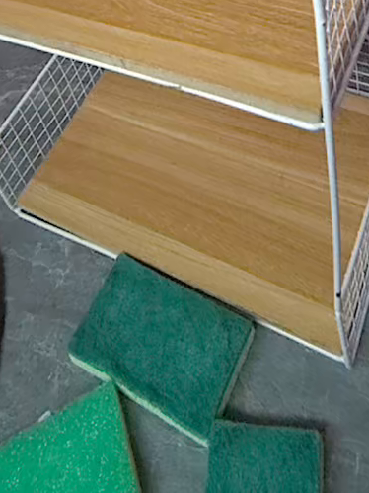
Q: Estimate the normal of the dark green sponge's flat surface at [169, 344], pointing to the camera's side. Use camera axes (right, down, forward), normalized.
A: x=-0.21, y=-0.44, z=-0.87
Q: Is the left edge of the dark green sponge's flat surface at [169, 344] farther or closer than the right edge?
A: farther
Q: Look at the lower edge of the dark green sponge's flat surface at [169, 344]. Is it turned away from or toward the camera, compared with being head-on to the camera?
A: toward
